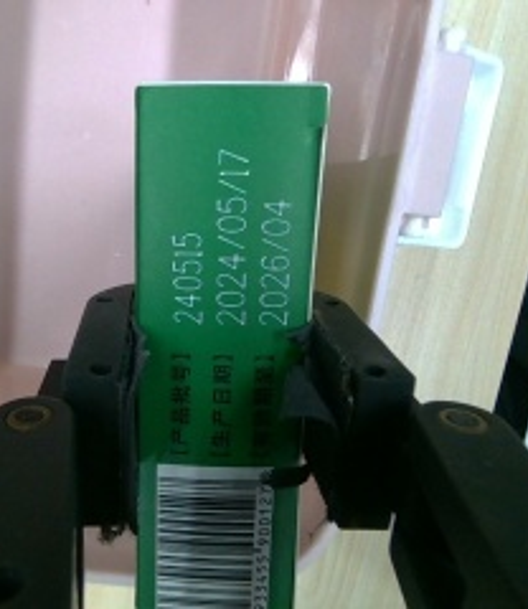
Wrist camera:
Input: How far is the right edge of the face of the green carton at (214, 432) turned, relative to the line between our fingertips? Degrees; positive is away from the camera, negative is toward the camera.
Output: -3
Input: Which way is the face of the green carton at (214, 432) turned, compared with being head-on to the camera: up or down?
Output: down
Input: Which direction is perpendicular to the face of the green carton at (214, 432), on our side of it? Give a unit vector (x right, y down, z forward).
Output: x=0.12, y=0.10, z=-0.99
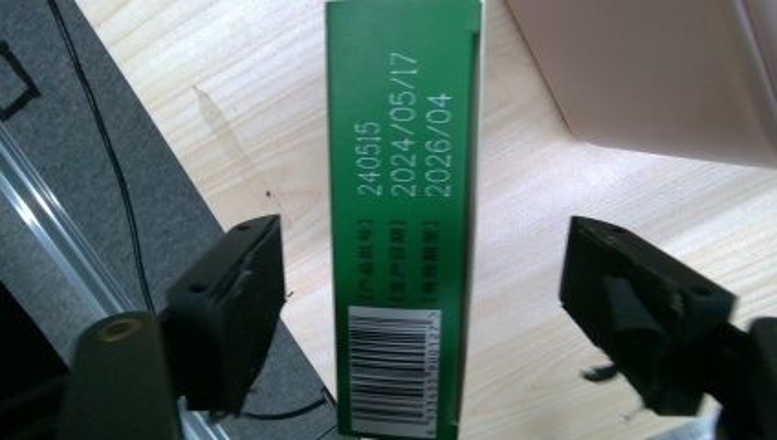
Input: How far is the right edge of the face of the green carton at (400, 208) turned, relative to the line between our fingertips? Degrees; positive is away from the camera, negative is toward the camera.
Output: -5
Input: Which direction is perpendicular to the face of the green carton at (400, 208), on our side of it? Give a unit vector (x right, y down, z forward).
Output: x=-0.08, y=0.24, z=-0.97
